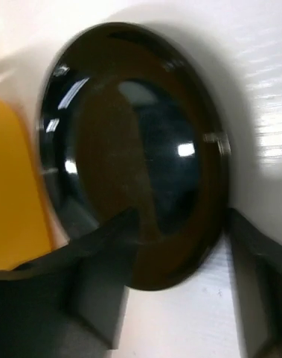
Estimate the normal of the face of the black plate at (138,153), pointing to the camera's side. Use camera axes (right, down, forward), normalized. (-0.68, 0.19, -0.70)
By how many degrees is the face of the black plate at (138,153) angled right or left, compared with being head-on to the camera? 44° left.
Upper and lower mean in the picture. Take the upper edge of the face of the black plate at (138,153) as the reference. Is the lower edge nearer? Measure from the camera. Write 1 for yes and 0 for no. 0
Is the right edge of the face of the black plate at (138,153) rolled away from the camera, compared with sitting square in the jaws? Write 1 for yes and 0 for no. 0
